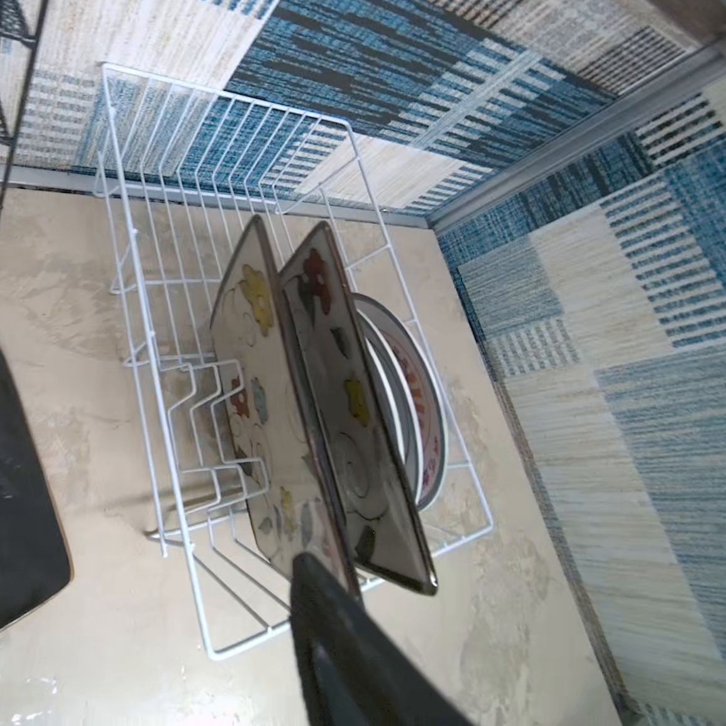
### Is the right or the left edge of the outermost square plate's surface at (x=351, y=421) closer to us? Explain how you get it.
Normal (right, down, forward): (-0.85, 0.16, -0.50)
Result: the right edge

